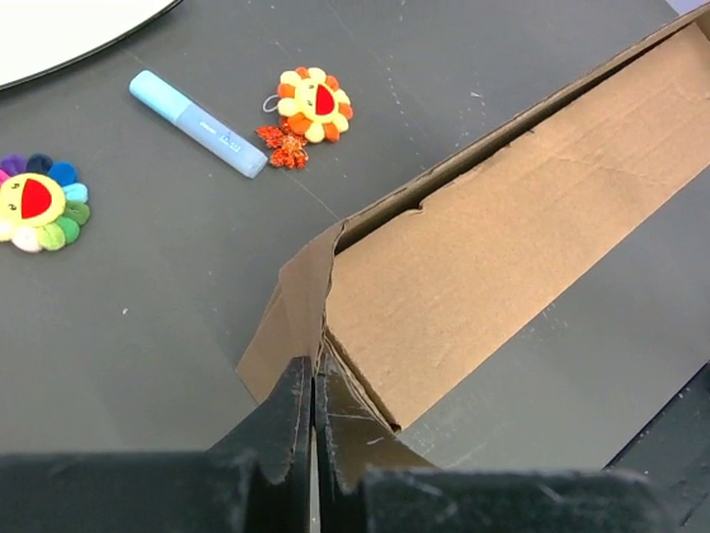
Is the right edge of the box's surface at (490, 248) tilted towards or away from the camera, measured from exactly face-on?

Away from the camera.

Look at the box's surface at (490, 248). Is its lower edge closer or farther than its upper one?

Closer.

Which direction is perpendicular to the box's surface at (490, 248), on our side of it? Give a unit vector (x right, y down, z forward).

(0.27, -0.37, -0.89)

